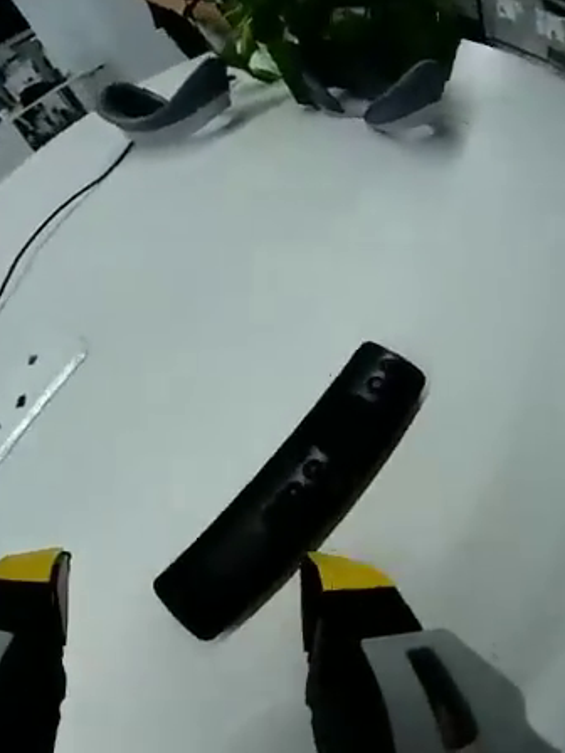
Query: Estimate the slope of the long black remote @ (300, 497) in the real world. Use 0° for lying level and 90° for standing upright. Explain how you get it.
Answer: Ends: upper (402, 355); lower (177, 621)
Axis, lower to upper (right, down, forward): (0.62, -0.73, 0.29)
Up: (-0.12, -0.45, -0.88)
Result: 0 deg
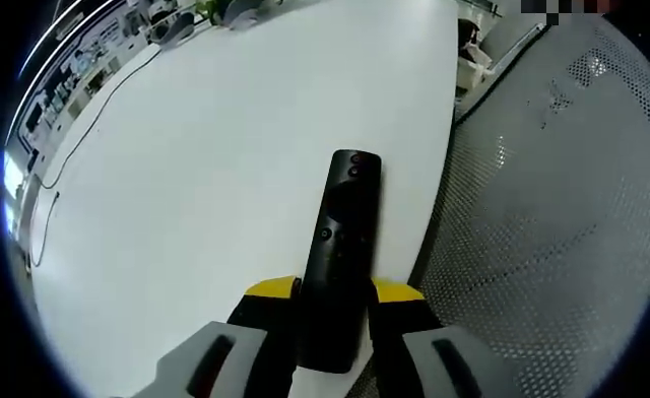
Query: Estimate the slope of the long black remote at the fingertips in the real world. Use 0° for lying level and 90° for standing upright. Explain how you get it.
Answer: Ends: lower (321, 371); upper (357, 150)
Axis, upper to lower (right, down, forward): (-0.18, 0.93, -0.33)
Up: (-0.06, -0.43, -0.90)
Result: 5 deg
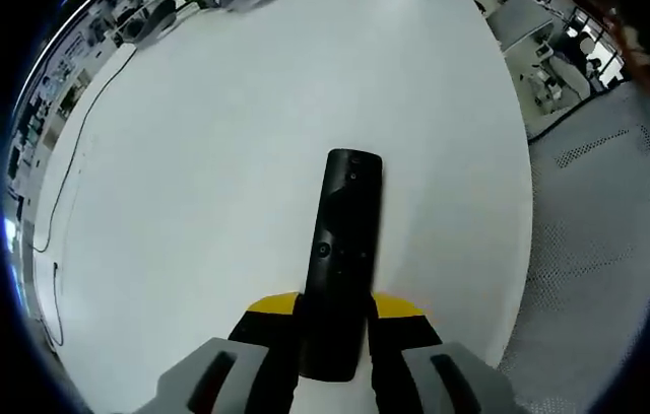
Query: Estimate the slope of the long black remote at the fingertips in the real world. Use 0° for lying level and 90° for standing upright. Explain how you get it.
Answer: Ends: upper (354, 150); lower (324, 381)
Axis, lower to upper (right, down, forward): (0.14, -0.96, 0.23)
Up: (-0.04, -0.26, -0.97)
Result: 1 deg
